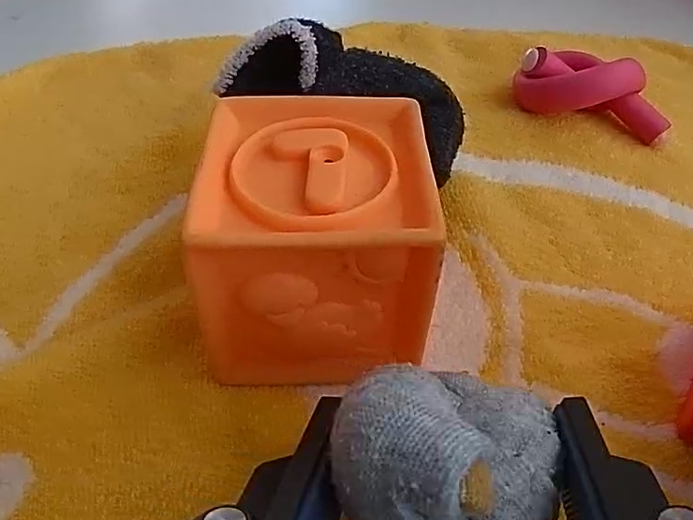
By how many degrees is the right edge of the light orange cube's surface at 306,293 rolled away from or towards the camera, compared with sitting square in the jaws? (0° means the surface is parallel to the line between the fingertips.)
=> 10 deg away
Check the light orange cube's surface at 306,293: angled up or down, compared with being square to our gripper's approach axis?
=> Down
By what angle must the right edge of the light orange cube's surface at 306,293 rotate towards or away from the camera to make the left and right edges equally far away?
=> Turn it 1 deg towards the camera
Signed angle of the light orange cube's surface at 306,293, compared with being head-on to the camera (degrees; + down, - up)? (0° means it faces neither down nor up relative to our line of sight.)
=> 47
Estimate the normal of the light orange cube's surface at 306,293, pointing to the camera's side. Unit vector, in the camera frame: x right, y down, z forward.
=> [0.05, 0.69, -0.72]
